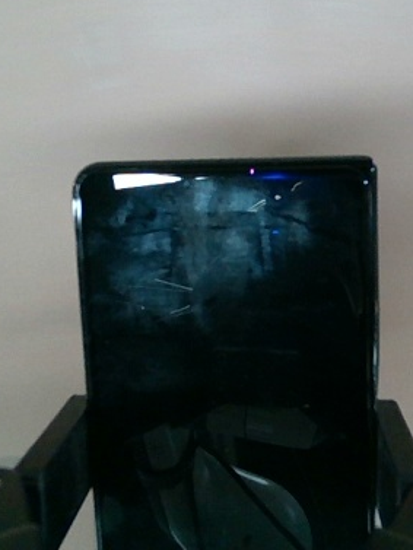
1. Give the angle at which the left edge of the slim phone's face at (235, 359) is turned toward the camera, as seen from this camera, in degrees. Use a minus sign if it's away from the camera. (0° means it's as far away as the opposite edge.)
-7
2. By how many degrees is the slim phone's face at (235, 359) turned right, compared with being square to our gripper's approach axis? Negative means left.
-4
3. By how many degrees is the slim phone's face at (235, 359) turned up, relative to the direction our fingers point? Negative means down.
0
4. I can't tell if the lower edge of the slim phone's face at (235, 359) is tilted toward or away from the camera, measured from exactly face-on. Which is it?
Away.
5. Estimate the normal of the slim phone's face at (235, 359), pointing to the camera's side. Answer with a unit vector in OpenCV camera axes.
(-0.17, 0.21, -0.96)
